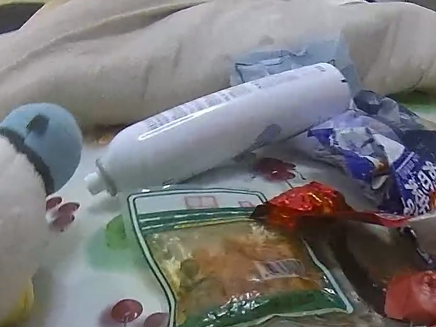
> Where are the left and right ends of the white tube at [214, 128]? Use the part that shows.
[87, 187] and [347, 84]
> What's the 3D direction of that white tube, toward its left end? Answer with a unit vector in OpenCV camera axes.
[-0.87, 0.38, -0.31]
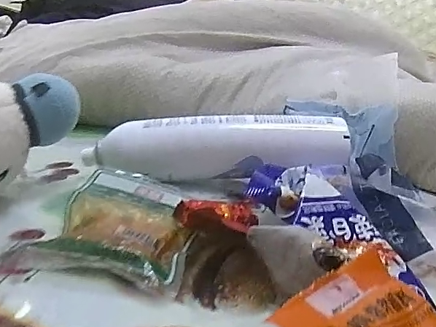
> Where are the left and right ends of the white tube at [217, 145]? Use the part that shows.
[84, 161] and [350, 141]
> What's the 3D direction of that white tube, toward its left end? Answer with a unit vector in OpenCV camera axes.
[-1.00, 0.08, -0.02]
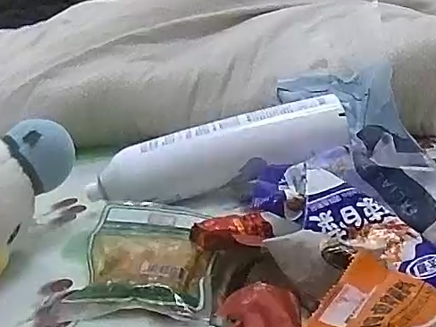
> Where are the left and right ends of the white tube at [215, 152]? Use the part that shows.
[85, 197] and [346, 115]
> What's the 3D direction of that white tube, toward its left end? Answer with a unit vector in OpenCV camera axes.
[-0.95, 0.31, 0.01]
